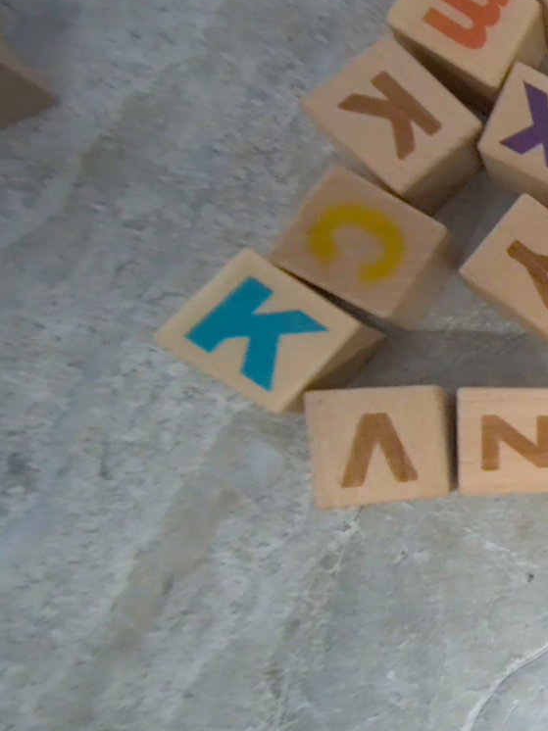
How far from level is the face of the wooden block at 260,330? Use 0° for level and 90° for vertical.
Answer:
1 degree
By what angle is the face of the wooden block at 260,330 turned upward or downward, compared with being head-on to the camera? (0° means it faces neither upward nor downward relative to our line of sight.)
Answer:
up by 5 degrees
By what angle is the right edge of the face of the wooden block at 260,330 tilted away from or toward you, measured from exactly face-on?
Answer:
toward by 18 degrees
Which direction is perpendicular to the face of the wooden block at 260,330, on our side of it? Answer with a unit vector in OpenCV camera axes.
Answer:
x=-0.30, y=-0.05, z=-0.95
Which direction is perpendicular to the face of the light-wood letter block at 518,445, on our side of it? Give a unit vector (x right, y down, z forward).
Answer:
x=-0.28, y=-0.04, z=-0.96
